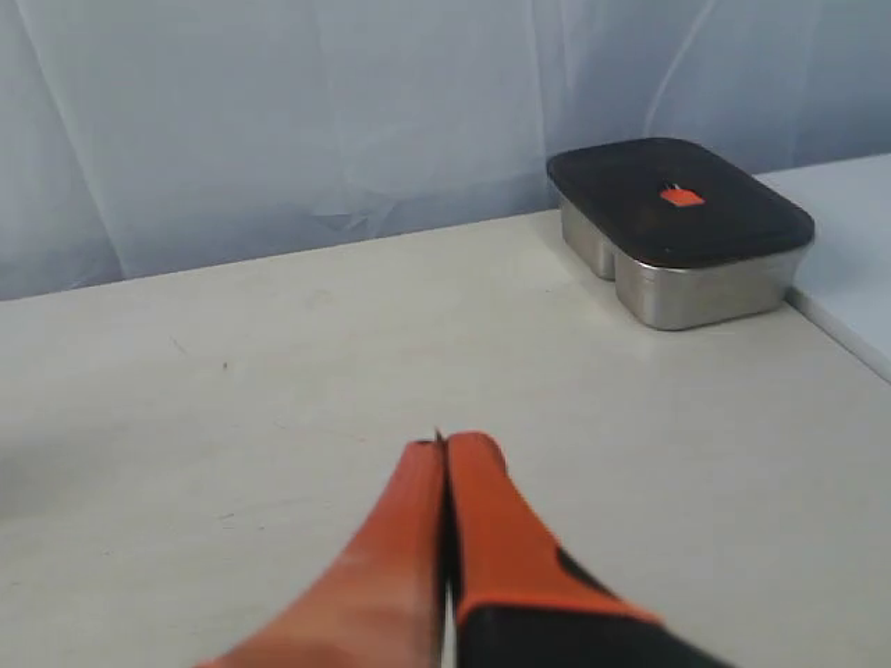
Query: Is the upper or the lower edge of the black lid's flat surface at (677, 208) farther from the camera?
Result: the upper edge
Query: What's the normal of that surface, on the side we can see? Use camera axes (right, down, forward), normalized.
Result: x=-0.09, y=-0.81, z=-0.58
